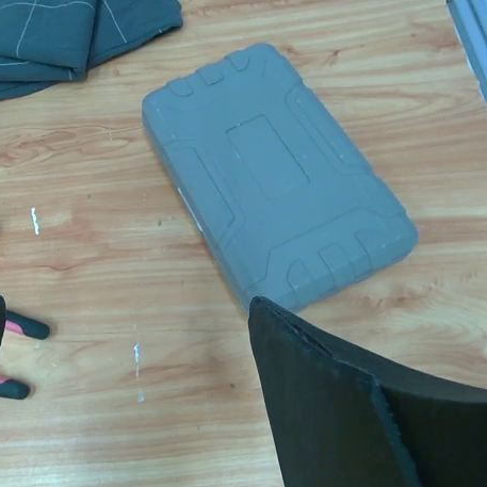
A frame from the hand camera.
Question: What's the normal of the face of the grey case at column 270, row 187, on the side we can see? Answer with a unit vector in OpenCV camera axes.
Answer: (0.07, -0.35, -0.93)

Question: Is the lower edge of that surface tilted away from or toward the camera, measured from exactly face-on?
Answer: Toward

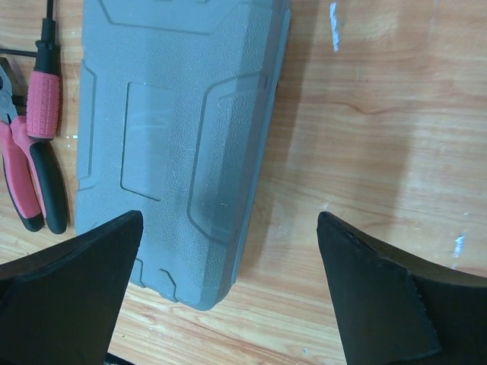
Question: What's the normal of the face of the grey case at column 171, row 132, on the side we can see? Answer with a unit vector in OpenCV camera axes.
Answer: (-0.34, 0.18, -0.92)

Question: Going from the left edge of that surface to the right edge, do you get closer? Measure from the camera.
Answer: Yes

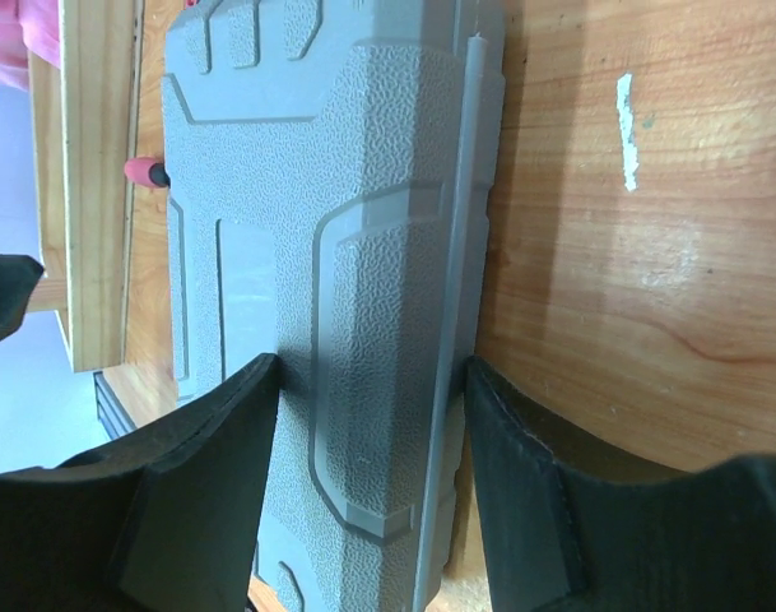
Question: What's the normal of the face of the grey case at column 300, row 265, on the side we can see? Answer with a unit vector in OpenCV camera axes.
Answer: (-0.66, 0.16, -0.73)

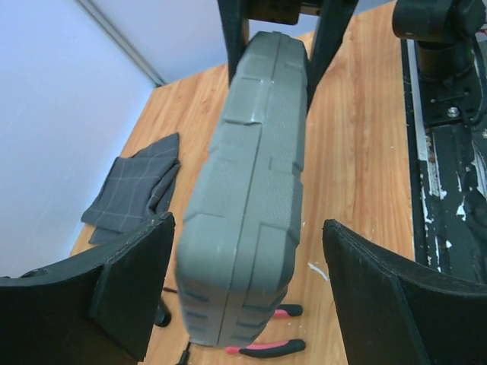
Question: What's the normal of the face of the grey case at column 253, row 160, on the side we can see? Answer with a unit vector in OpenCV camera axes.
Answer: (0.10, -0.62, -0.78)

